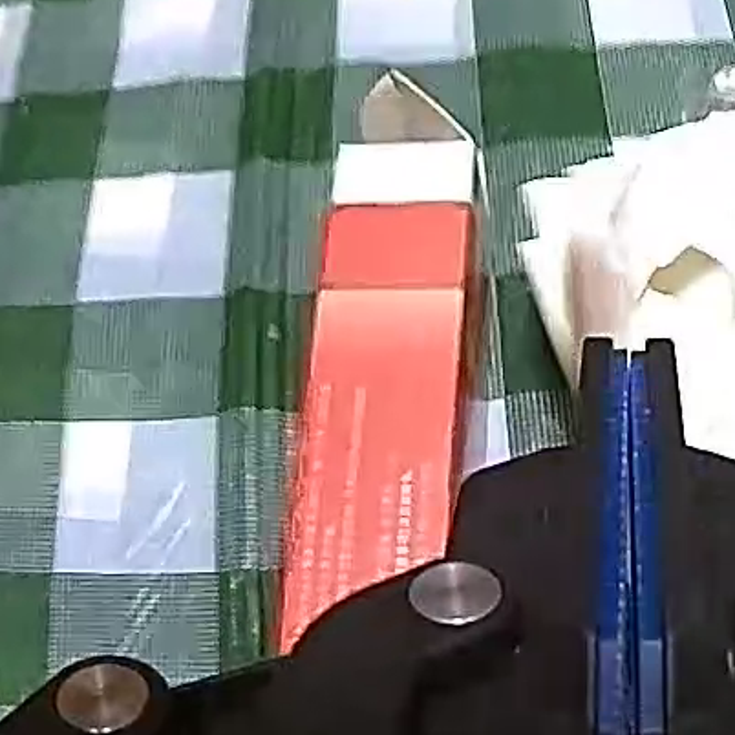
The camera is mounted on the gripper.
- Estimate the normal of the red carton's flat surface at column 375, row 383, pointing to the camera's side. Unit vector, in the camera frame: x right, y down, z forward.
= [-0.20, -0.44, -0.88]
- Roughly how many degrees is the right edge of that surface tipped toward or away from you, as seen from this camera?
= toward me by 13 degrees
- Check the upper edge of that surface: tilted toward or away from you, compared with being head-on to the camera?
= away from me
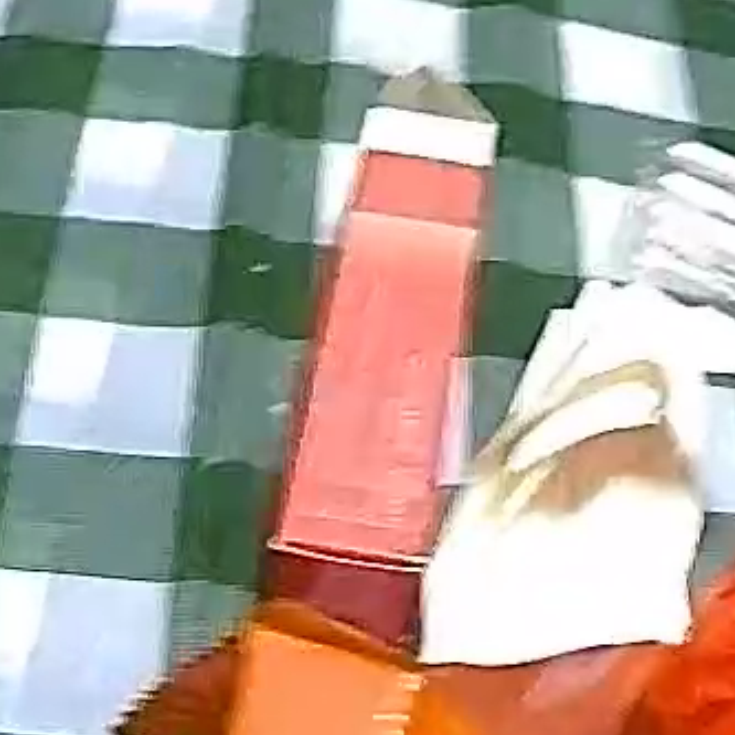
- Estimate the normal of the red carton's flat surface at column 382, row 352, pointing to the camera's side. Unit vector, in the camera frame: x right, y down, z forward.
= [0.08, -0.59, -0.80]
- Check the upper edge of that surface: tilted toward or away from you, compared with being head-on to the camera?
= away from me
